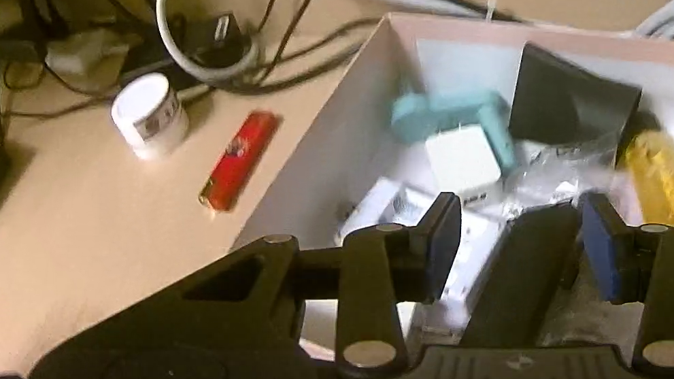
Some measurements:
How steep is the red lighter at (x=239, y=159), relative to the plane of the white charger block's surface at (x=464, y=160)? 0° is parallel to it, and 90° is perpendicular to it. 6°
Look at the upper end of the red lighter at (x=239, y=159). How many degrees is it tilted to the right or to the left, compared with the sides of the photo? 31° right
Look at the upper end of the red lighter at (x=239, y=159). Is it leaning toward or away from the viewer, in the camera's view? Away
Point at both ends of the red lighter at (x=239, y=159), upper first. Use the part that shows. (x=270, y=110) and (x=211, y=210)
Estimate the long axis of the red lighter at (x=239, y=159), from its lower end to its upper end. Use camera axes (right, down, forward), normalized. [0.35, -0.78, 0.52]
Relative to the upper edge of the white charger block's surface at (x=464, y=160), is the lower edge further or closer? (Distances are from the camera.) Closer
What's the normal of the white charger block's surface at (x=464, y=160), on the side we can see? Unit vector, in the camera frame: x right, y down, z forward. [-0.30, -0.53, -0.79]
